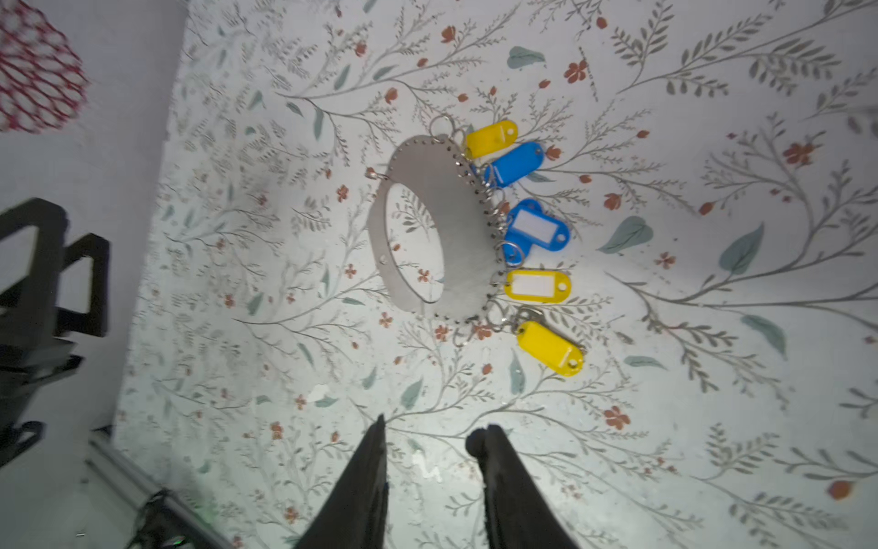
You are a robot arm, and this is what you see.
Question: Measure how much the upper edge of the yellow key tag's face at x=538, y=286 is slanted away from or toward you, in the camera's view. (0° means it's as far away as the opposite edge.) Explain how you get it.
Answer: Normal (right, down, forward): (-0.41, -0.04, -0.91)
Result: Away by 1°.

